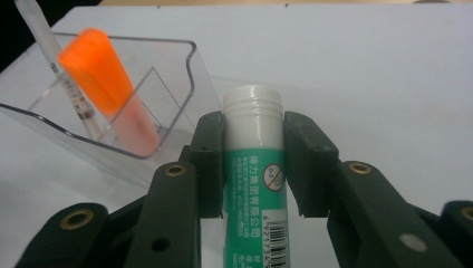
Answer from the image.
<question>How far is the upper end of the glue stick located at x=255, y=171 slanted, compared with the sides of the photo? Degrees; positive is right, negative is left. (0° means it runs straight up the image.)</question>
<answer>-2</answer>
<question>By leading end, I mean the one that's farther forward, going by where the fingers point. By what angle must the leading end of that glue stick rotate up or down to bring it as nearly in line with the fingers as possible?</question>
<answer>turn it down by 55°</answer>
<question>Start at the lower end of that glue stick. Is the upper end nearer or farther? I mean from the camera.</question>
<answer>farther</answer>
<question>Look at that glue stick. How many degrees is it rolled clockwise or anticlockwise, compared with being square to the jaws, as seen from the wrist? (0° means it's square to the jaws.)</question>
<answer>anticlockwise by 1°</answer>
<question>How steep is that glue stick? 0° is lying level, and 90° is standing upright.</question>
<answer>16°</answer>
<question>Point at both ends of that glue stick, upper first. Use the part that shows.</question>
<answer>x=252, y=85 and x=258, y=267</answer>
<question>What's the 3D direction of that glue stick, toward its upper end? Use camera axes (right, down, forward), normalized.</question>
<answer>(-0.01, -0.95, 0.30)</answer>
